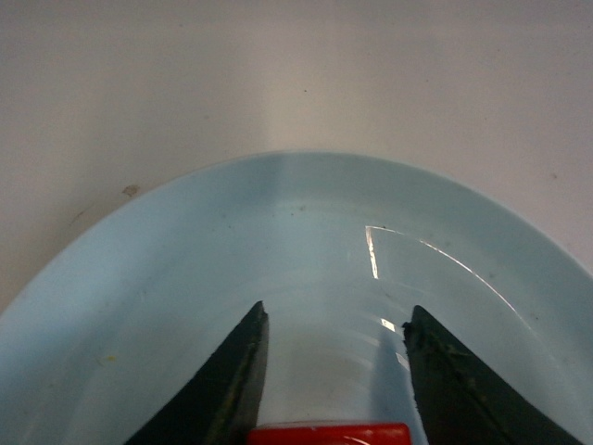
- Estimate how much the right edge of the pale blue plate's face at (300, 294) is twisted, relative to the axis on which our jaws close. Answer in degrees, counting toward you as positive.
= -2
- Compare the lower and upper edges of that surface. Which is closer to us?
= Lower.
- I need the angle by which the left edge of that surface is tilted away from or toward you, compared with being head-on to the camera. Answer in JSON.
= {"direction": "toward", "degrees": 1}
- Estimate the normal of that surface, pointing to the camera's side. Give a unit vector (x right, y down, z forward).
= (0.00, -0.48, -0.88)
